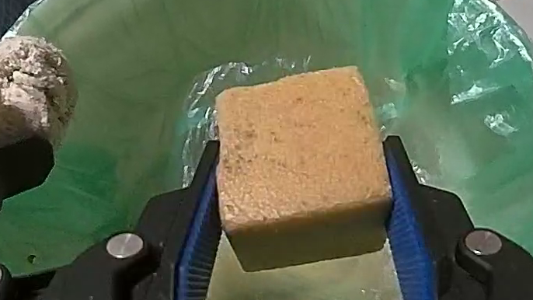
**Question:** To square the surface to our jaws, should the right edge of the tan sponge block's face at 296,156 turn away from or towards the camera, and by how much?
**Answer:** Turn it away from the camera by 4 degrees.

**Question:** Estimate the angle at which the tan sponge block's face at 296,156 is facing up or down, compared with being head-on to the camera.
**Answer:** Up by 27 degrees.

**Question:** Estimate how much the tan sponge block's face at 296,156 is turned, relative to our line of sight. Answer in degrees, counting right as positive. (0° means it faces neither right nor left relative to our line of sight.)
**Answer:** -5

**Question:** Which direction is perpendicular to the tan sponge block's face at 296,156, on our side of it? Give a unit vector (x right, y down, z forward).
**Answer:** [-0.13, -0.47, -0.88]

